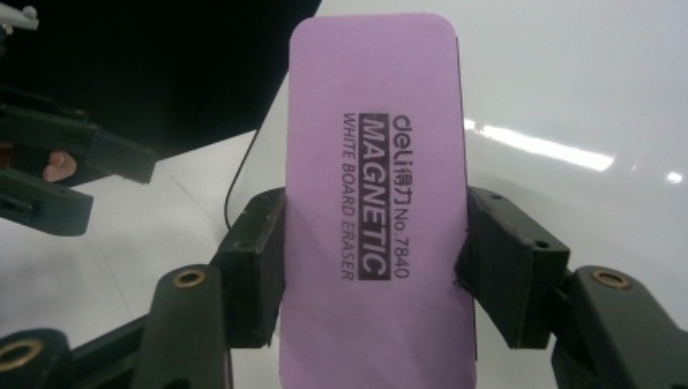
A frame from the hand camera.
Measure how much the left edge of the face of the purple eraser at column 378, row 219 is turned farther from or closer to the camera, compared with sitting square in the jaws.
4 degrees farther from the camera
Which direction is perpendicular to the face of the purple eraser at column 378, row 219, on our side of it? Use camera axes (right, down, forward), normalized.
x=-0.05, y=-0.10, z=-0.99
